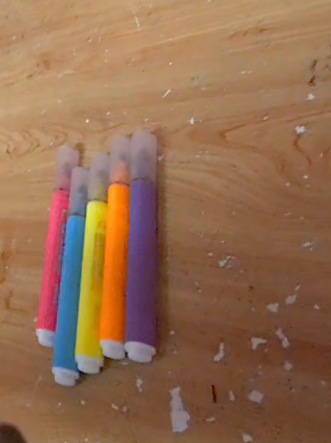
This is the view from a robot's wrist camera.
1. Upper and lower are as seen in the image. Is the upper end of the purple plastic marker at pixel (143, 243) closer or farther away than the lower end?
farther away
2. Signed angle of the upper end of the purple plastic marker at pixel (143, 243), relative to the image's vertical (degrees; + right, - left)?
1
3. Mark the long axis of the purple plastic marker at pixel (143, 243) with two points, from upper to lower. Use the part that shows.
(144, 130) and (141, 362)
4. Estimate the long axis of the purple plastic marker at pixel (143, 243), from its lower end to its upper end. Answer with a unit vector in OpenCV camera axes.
[0.02, -0.87, 0.49]
